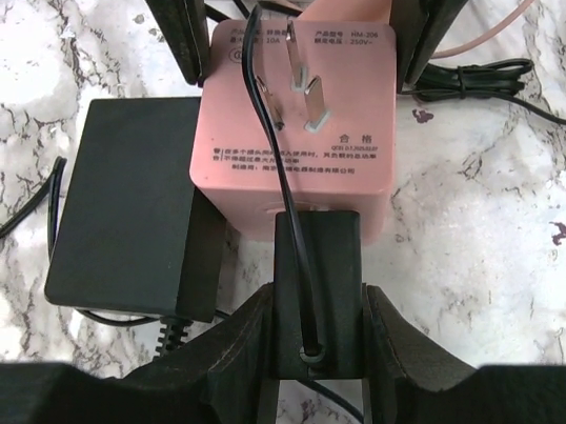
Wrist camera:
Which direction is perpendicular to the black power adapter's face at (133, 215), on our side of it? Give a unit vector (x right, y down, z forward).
(-0.20, -0.35, -0.91)
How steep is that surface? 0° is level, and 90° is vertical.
2 degrees.
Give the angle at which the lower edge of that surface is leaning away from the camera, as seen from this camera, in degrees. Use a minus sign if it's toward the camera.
-23
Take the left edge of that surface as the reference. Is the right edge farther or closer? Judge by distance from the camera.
Closer.
